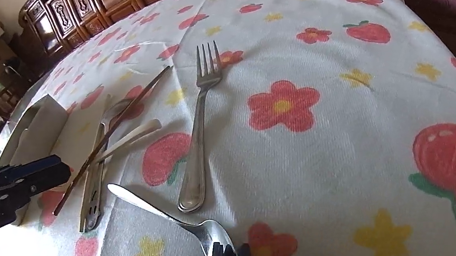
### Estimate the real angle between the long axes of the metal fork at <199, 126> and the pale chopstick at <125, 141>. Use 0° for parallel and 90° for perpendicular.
74 degrees

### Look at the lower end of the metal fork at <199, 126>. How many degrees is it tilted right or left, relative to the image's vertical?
8 degrees left

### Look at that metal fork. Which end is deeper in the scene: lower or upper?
upper

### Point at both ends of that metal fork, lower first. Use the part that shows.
<189, 213> and <213, 41>

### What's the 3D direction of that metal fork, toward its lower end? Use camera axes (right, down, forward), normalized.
[-0.04, 0.75, -0.66]

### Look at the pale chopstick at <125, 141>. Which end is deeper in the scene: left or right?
left

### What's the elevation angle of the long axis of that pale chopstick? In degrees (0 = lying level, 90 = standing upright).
3 degrees

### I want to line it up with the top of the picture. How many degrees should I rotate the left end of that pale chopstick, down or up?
turn it 33 degrees up

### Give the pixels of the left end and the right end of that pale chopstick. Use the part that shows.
<93, 163> and <159, 120>

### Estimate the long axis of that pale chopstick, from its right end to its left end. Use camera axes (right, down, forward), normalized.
[-0.89, 0.43, 0.12]

